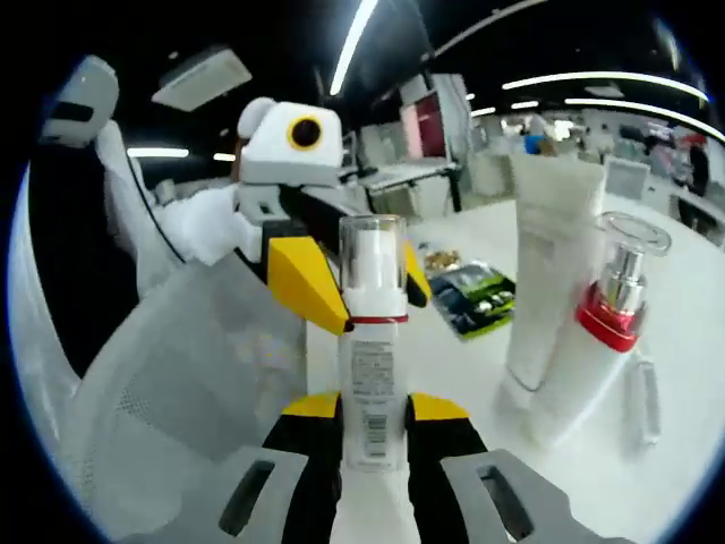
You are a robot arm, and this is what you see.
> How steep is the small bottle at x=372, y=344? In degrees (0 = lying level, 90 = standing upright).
56 degrees.
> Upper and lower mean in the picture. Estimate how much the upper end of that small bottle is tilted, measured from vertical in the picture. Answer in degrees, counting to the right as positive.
0
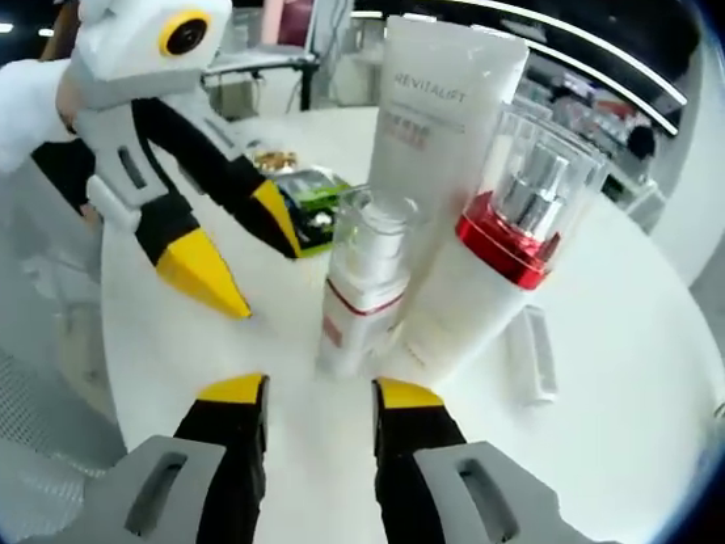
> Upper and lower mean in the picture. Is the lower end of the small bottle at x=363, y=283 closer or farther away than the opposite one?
Farther away.
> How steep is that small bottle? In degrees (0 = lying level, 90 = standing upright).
81 degrees.
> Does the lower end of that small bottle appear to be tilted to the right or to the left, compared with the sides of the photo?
Left.
